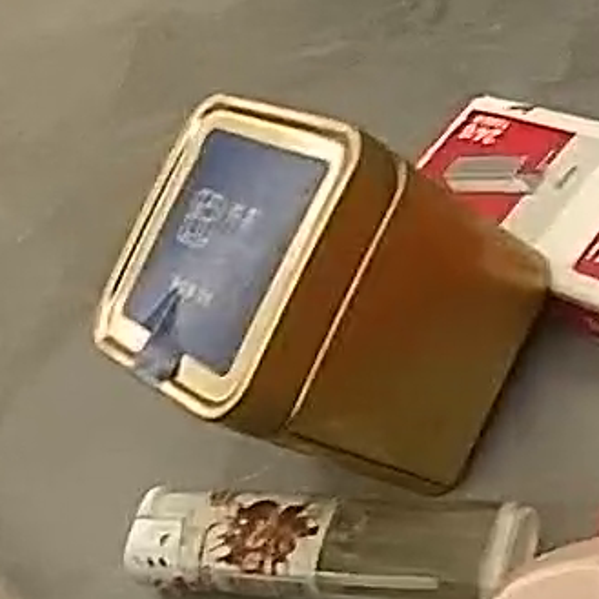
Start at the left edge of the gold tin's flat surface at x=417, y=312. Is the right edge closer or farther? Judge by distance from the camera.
farther
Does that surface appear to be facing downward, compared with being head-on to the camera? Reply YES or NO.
YES
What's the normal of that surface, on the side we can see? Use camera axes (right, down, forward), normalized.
x=0.57, y=0.25, z=-0.78
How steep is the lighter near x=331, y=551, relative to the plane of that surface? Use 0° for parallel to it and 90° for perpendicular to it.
64°
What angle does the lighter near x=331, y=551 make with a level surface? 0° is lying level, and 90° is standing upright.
2°
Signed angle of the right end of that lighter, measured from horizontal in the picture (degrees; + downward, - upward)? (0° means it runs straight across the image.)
3
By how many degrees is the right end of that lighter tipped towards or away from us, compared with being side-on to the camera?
towards us by 35°
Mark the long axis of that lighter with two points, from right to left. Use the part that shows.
x=541, y=560 and x=123, y=541
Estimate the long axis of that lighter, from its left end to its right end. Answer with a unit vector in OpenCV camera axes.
x=0.82, y=-0.07, z=-0.57
